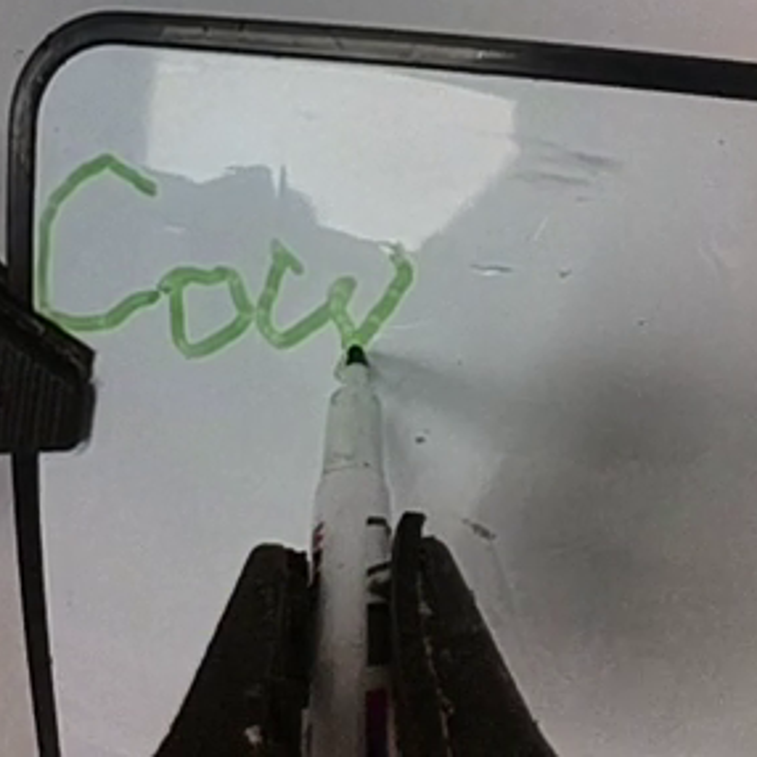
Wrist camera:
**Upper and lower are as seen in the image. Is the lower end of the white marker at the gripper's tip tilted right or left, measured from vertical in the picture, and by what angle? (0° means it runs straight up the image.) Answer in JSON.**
{"direction": "left", "degrees": 1}

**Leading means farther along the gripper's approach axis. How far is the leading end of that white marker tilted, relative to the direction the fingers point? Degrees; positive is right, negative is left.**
1

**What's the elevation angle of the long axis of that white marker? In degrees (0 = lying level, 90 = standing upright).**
31°

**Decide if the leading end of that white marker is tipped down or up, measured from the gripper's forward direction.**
down

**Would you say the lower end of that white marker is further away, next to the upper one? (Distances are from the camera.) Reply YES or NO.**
NO

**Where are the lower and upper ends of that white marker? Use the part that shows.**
(348, 756) and (357, 348)

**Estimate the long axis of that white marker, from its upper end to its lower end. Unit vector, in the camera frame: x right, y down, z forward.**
[0.02, 0.42, -0.91]

